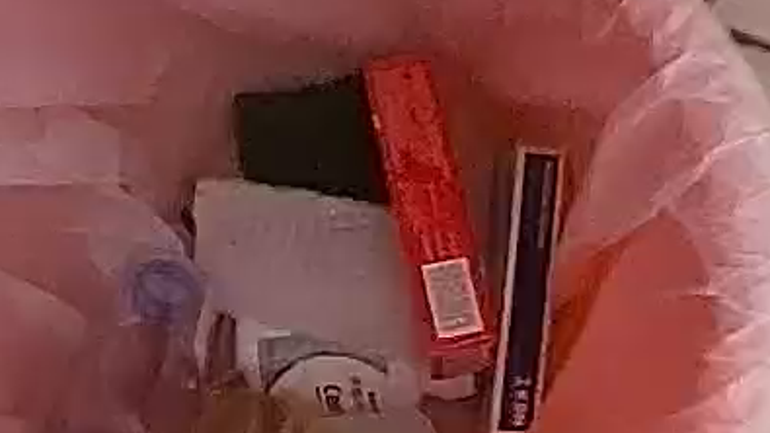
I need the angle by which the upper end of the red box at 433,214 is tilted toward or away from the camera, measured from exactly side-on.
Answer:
10 degrees toward the camera
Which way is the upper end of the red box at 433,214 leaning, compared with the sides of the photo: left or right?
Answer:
left
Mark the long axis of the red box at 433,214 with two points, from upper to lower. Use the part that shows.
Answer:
398,54 and 467,373
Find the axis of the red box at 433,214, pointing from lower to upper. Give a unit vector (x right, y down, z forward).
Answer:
[-0.22, -0.96, -0.16]
